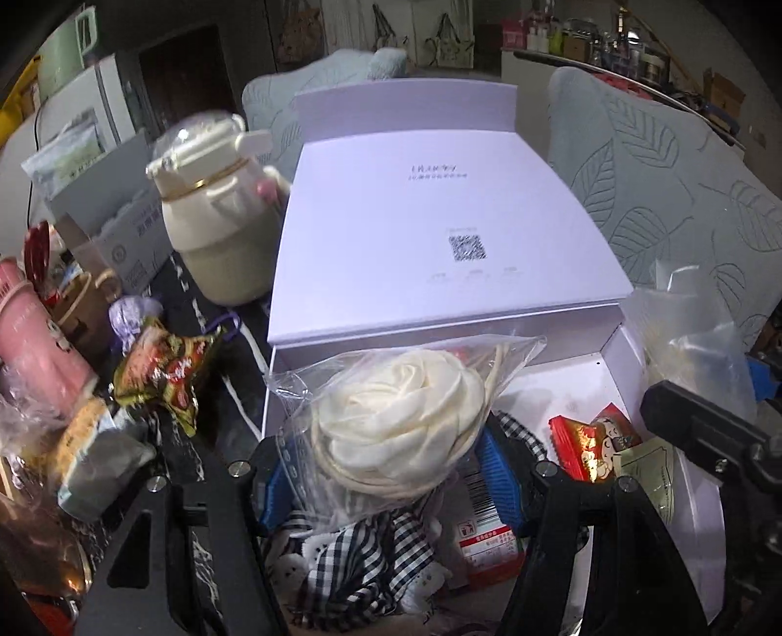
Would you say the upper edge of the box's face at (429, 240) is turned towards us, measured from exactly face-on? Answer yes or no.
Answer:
No
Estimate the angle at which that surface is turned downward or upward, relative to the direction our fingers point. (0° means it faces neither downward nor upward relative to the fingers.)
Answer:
Up by 44 deg
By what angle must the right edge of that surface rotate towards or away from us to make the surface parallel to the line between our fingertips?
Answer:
Turn it away from us by 4 deg
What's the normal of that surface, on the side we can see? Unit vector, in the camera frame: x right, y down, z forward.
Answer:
(-0.05, -0.51, -0.86)
